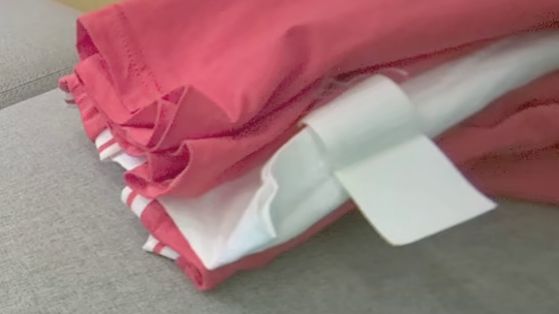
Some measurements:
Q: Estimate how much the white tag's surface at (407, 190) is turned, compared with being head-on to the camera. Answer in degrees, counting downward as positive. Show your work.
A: Normal (right, down, forward): [-0.14, -0.64, -0.75]
Result: -37
